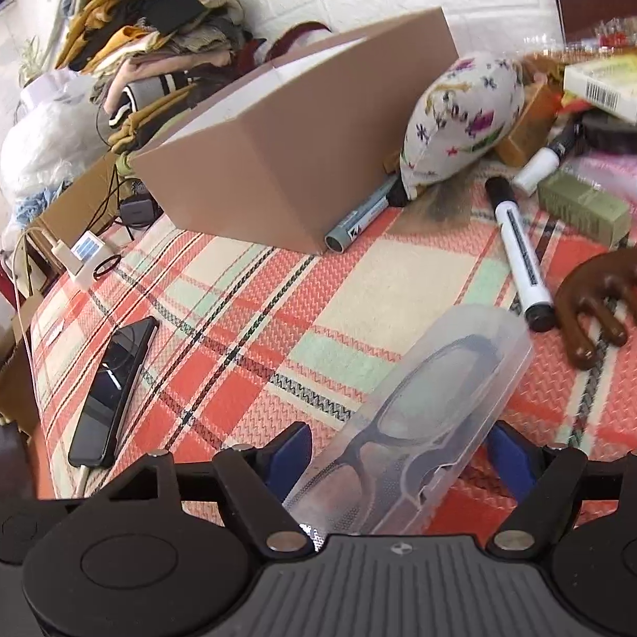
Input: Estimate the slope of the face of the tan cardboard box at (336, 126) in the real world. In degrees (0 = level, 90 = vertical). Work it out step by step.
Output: Normal (right, down, forward): (0.64, 0.24, -0.73)
Up: (-0.43, -0.63, -0.65)
Result: 87°
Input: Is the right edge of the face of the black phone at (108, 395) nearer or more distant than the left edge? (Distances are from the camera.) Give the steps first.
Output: Normal (right, down, forward): (-0.43, -0.63, -0.65)
Result: Nearer
